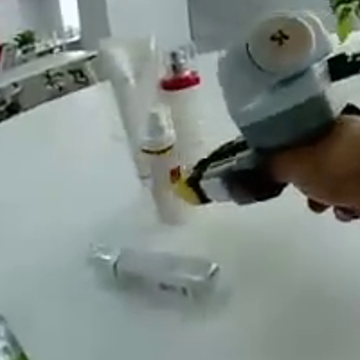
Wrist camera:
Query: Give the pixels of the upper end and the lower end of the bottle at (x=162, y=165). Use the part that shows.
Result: (x=154, y=105) and (x=171, y=225)
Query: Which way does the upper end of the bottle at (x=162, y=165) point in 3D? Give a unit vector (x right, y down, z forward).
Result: [-0.12, -0.89, -0.43]
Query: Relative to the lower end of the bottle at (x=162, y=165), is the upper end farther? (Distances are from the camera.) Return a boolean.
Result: false
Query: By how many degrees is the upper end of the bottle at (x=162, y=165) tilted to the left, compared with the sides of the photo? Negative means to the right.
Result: 8
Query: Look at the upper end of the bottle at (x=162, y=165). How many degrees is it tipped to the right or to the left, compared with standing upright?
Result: 3° to the right
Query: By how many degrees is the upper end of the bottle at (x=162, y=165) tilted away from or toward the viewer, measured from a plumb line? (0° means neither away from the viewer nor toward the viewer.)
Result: 0°
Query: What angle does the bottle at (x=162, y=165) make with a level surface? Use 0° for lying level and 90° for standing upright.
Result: 87°
